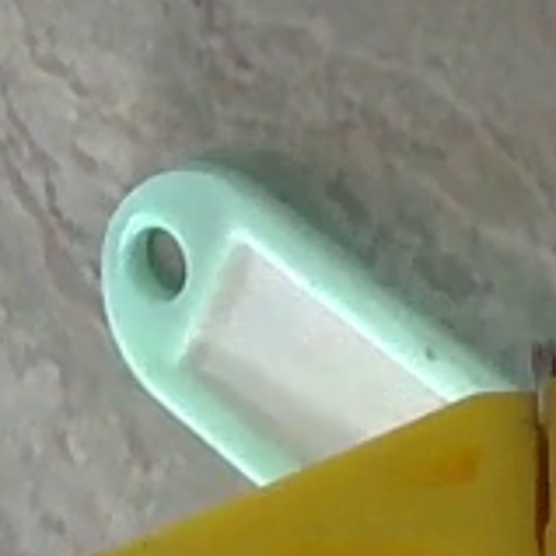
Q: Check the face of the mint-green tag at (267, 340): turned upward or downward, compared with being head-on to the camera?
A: down
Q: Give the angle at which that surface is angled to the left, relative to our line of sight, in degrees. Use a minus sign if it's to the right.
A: 24
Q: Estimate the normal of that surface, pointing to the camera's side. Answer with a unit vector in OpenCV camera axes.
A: [-0.38, 0.32, -0.87]
